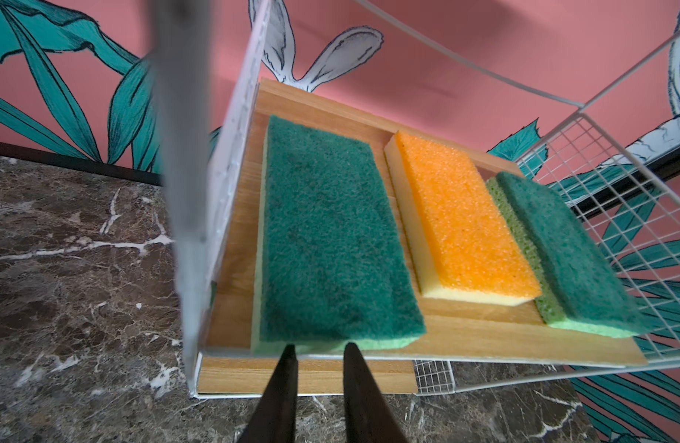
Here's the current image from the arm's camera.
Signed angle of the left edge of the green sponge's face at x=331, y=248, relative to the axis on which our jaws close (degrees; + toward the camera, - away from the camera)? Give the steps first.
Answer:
Normal (right, down, forward): (0.34, -0.55, -0.76)
Line between the fingertips: (1.00, -0.01, 0.10)
Result: 16
